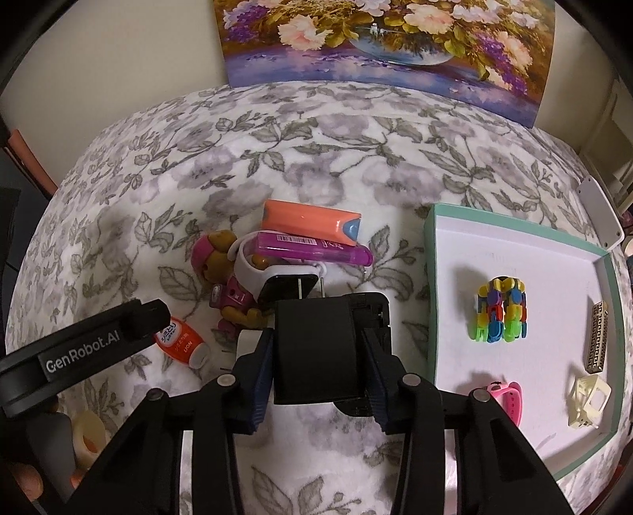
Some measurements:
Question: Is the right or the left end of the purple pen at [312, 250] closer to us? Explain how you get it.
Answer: Ends: right [373, 259]; left [252, 241]
Axis, left to right (right, down, forward): (0.94, 0.14, 0.30)
Result: The left end

